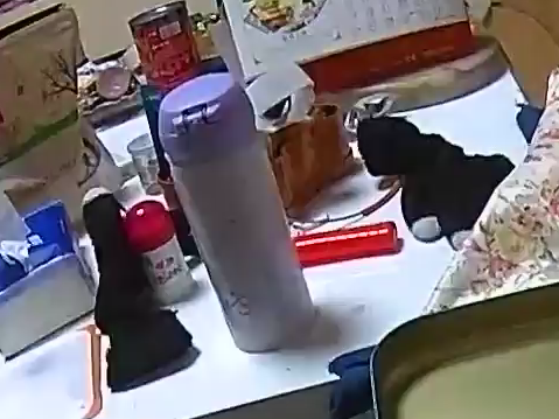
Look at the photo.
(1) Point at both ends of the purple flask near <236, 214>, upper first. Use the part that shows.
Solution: <193, 73> and <284, 354>
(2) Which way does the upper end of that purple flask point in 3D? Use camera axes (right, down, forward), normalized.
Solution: (-0.28, -0.88, -0.40)
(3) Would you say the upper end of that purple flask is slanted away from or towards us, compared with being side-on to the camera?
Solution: Towards.
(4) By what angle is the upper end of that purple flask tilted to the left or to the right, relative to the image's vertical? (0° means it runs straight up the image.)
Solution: Left by 18°.
